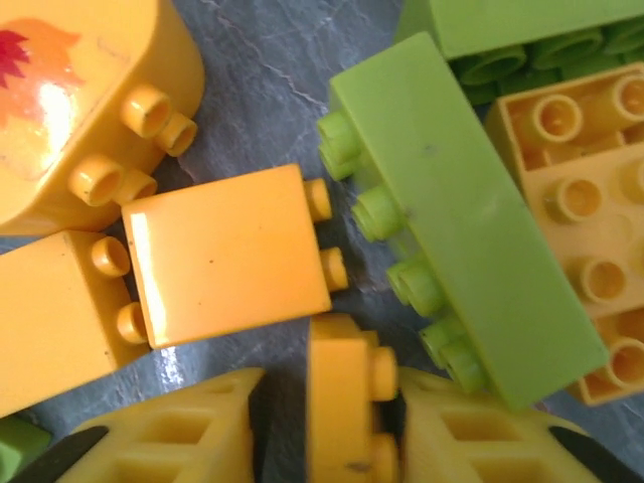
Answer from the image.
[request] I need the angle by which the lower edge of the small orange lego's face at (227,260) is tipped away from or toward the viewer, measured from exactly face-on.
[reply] 0 degrees
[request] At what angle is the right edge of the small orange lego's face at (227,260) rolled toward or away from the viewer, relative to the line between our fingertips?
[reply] away by 1 degree
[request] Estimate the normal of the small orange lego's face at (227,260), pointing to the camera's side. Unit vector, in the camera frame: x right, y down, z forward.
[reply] x=0.00, y=-0.04, z=-1.00
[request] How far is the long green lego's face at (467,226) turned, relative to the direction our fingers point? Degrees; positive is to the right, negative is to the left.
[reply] -3
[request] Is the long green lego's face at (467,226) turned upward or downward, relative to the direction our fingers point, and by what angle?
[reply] up by 28 degrees
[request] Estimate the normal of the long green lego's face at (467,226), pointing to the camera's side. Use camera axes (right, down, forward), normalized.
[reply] x=-0.05, y=-0.03, z=-1.00
